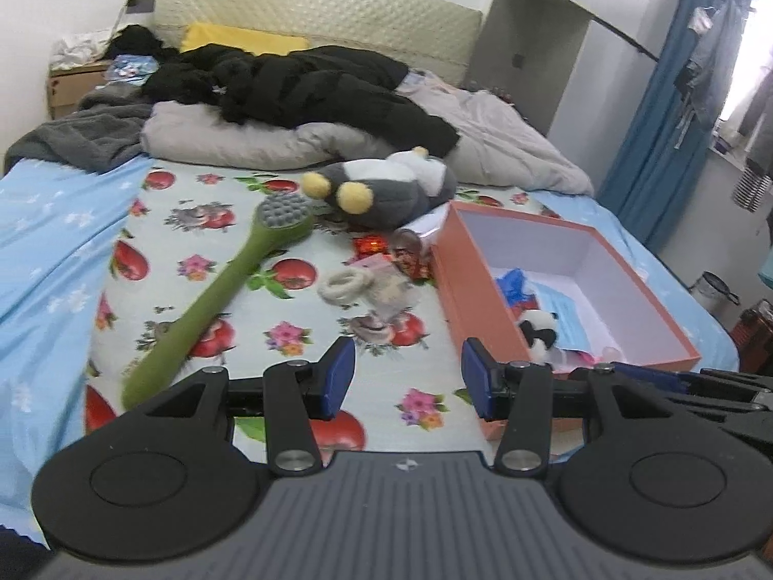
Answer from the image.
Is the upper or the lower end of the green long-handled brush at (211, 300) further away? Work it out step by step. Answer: Ends: upper (306, 194); lower (127, 412)
Axis, lower to upper (right, down, forward): [0.21, -0.60, 0.77]
Result: the upper end
